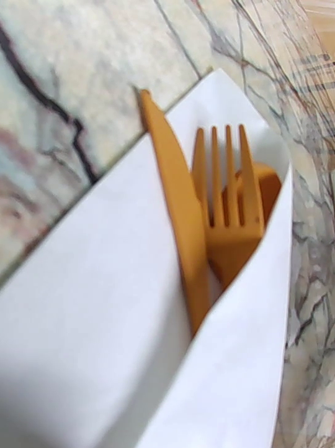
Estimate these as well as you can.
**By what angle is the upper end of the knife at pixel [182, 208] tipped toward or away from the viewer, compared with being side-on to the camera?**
Toward the viewer by 3 deg

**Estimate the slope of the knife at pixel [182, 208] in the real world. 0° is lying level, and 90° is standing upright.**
1 deg

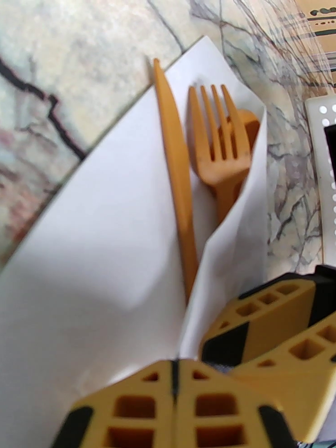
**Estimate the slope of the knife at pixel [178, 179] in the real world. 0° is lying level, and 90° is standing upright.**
1 deg

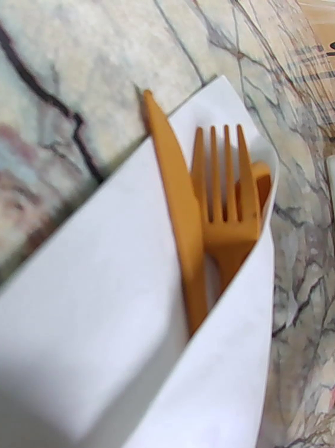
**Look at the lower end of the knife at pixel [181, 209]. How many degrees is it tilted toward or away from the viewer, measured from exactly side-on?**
Toward the viewer by 6 deg

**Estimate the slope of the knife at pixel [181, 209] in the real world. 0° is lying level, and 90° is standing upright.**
5 deg

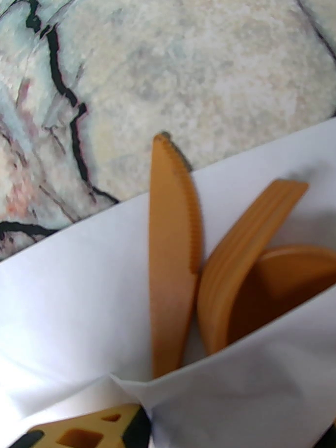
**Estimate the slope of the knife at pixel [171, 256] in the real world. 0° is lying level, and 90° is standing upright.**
3 deg

